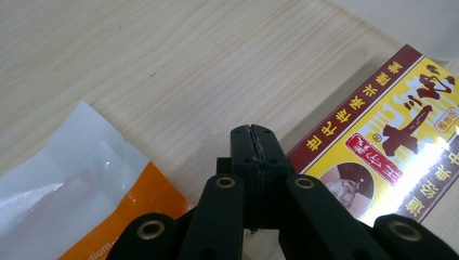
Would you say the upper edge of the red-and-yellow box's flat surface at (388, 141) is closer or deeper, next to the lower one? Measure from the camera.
Deeper.
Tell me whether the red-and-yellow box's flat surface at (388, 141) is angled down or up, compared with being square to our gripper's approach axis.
Up.
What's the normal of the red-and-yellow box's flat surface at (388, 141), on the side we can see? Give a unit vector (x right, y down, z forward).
[-0.04, -0.34, -0.94]
